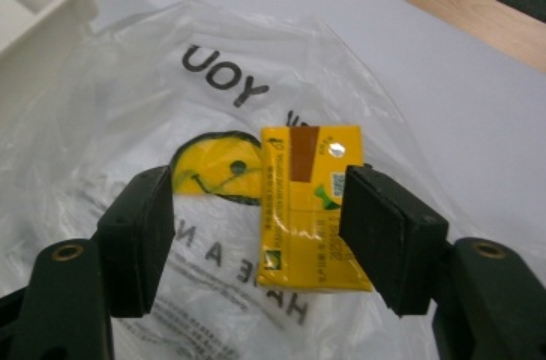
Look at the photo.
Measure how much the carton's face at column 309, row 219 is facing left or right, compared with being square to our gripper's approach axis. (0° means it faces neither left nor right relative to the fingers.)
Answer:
11 degrees left
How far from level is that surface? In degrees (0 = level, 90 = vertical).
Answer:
15 degrees
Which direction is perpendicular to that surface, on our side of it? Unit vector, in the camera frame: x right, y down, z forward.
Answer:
(-0.07, -0.08, -0.99)
